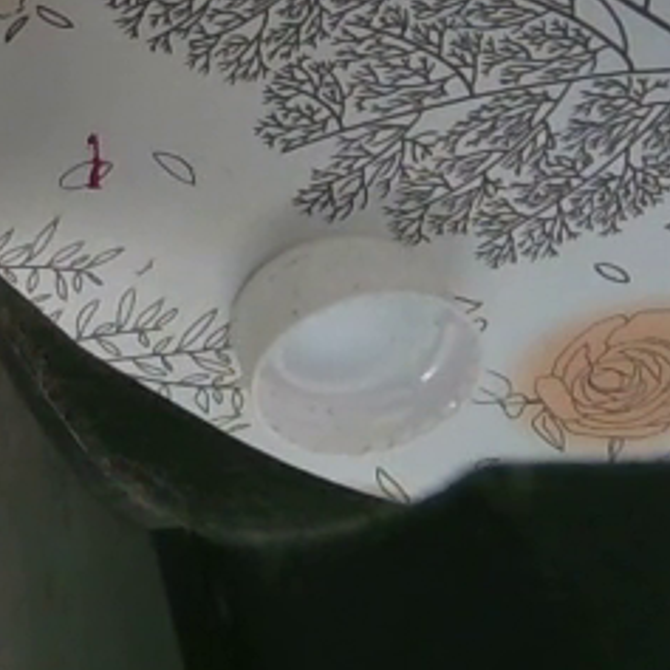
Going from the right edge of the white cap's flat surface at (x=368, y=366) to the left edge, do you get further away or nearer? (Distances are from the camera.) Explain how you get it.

Normal (right, down, forward): (0.37, 0.66, -0.65)
Result: nearer

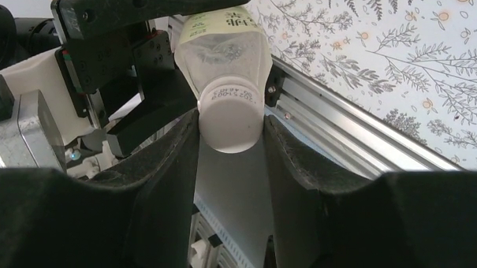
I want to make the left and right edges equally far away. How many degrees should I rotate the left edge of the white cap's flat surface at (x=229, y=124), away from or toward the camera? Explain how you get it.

Normal (right, down, forward): (-0.01, 0.53, -0.85)
Result: turn it toward the camera by 3 deg

